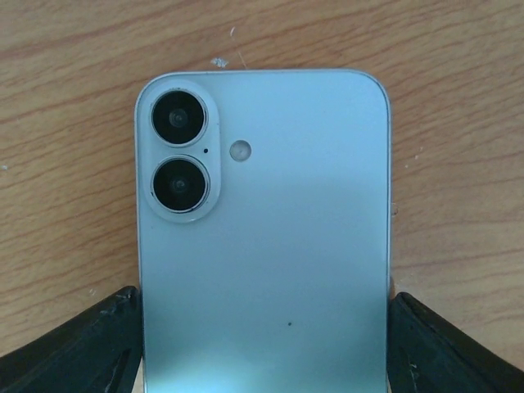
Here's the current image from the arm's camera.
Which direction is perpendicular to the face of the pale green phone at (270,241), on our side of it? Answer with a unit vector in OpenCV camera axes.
[0.03, 0.05, -1.00]
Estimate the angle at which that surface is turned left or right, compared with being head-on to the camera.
right by 3 degrees
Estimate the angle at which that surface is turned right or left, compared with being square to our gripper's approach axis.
right by 3 degrees
